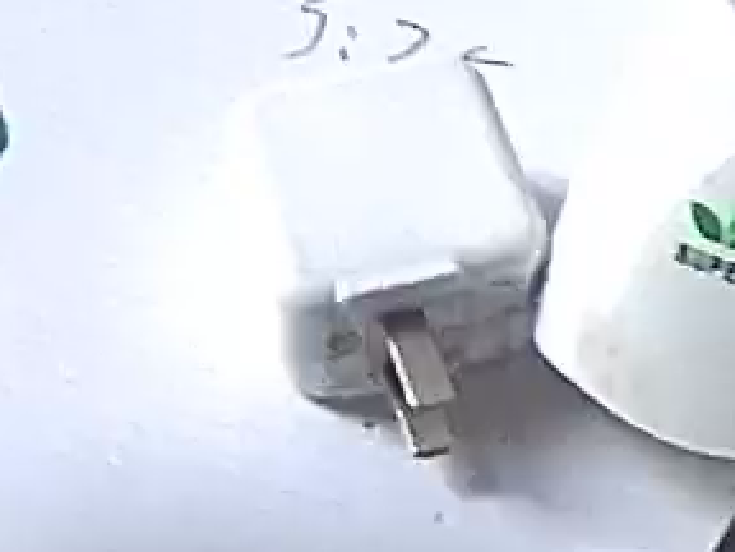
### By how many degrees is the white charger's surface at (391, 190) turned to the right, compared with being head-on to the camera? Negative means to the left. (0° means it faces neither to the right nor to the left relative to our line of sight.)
-1

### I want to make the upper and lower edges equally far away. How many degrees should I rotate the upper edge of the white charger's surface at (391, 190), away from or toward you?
Turn it 38 degrees toward me

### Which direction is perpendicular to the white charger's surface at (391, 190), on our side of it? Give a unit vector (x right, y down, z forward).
[-0.03, -0.57, -0.82]

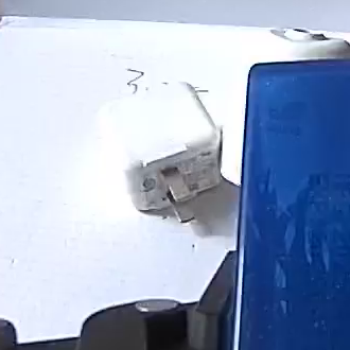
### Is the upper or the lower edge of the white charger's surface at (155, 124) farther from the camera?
The upper edge

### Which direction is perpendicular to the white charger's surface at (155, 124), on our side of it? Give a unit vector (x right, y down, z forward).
[-0.15, -0.67, -0.73]

